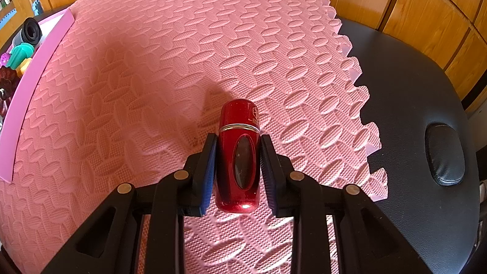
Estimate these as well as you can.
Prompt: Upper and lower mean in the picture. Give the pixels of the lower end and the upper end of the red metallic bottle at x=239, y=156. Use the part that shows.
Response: x=236, y=213 and x=241, y=98

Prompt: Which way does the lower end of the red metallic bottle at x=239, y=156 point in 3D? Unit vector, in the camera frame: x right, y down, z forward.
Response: x=-0.02, y=0.95, z=-0.32

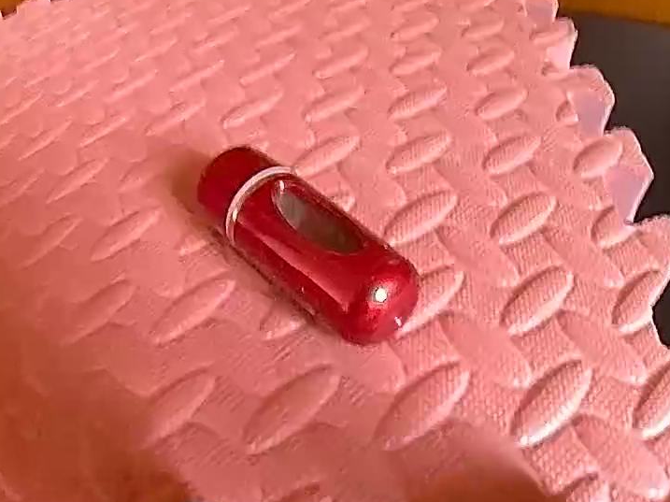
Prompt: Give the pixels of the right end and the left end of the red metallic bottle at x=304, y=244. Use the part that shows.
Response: x=399, y=327 and x=209, y=162

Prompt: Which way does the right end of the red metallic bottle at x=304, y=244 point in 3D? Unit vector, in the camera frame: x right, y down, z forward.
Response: x=0.68, y=0.58, z=-0.45

